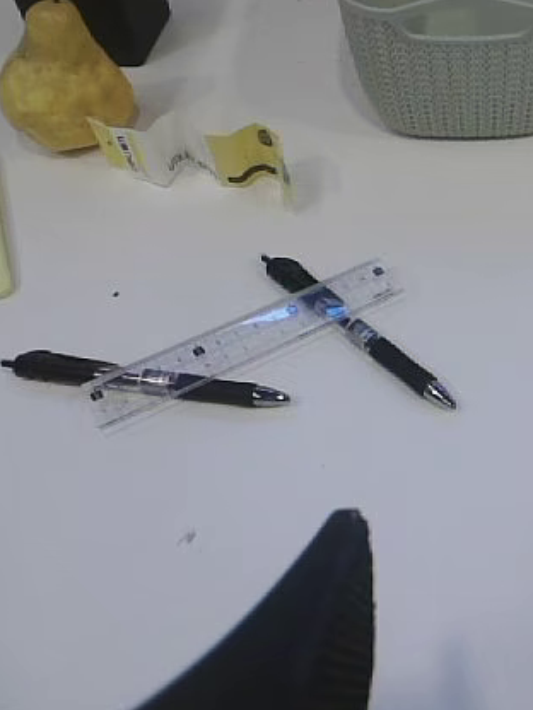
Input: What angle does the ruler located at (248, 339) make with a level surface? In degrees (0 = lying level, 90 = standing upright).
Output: 0°
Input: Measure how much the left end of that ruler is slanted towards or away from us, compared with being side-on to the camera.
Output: 6° towards
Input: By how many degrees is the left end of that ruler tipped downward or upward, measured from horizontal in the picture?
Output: 25° down
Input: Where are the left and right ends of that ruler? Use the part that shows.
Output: (90, 412) and (392, 272)
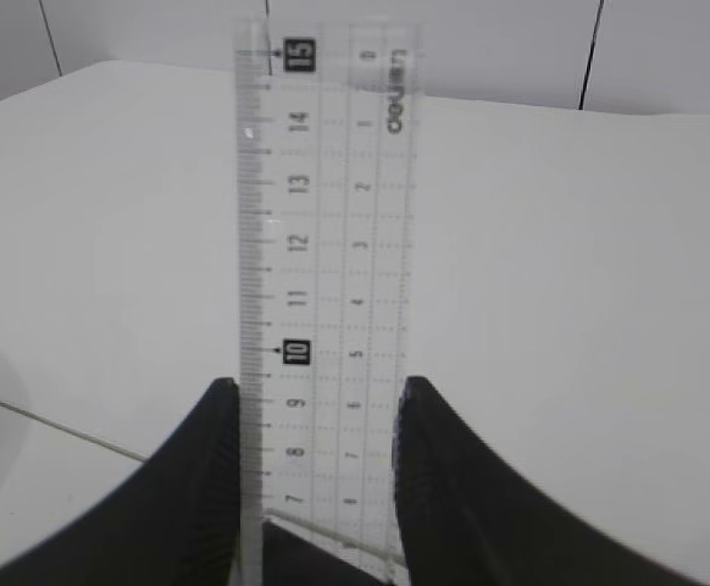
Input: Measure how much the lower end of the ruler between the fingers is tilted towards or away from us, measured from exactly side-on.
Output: 19° away
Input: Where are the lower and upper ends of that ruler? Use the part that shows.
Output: (321, 585) and (324, 21)
